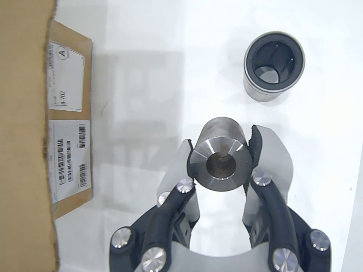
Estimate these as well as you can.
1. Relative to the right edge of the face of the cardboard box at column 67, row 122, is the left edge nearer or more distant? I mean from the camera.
nearer
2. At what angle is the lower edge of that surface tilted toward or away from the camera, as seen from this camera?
4° away
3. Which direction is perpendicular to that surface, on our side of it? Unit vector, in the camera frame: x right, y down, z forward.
(0.95, 0.09, -0.31)
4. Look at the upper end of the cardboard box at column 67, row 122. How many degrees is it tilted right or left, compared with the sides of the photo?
1° left
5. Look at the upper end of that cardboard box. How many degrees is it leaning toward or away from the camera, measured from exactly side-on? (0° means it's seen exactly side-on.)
5° toward
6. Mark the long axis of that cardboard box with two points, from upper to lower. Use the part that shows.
column 69, row 24 and column 73, row 214
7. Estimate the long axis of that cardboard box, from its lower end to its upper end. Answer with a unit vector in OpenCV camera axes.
(0.05, -0.99, -0.13)
